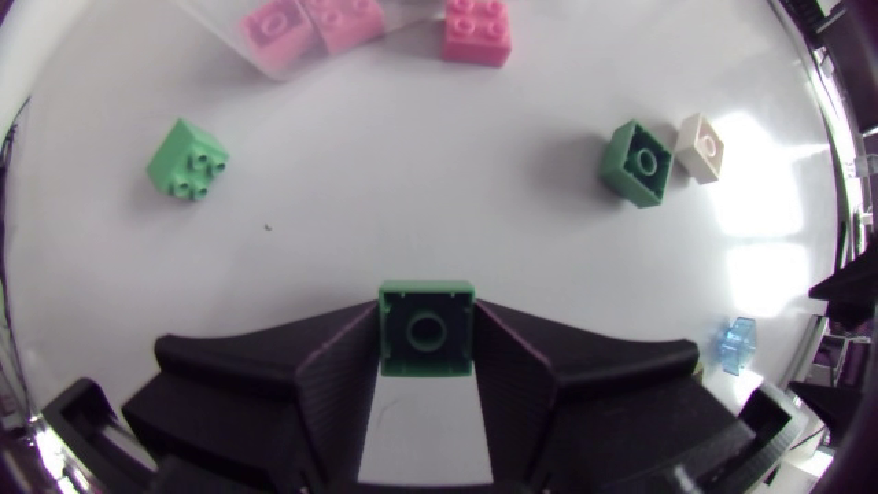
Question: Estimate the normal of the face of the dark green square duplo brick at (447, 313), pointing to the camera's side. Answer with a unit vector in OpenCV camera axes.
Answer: [0.04, 0.08, -1.00]

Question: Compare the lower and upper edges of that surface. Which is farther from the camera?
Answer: the lower edge

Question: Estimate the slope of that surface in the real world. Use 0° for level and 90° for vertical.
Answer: 5°

